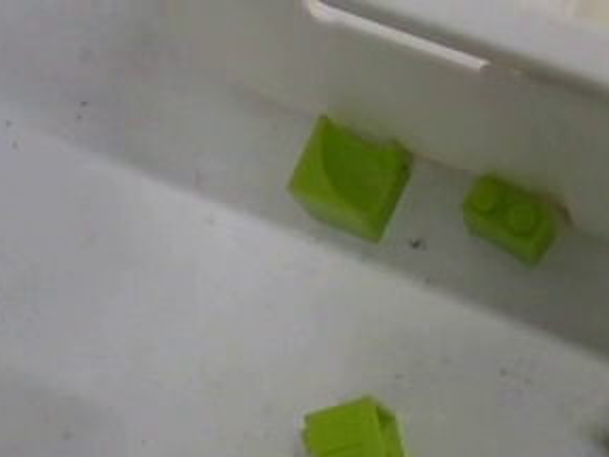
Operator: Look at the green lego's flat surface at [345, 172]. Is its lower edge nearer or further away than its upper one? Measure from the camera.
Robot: nearer
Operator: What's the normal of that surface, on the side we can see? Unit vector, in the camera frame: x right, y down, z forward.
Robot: x=-0.02, y=-0.38, z=-0.92
